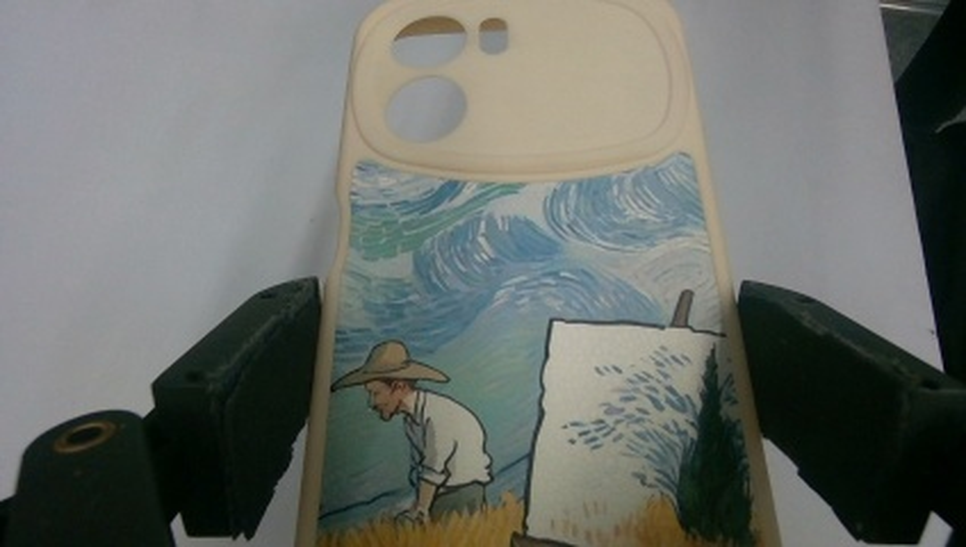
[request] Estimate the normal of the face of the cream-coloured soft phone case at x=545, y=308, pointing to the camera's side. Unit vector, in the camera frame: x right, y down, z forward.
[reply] [-0.02, -0.38, -0.93]
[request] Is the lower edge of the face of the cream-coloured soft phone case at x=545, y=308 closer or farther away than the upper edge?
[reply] closer
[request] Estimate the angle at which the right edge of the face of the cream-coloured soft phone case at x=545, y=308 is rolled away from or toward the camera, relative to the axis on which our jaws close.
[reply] 1 deg toward the camera
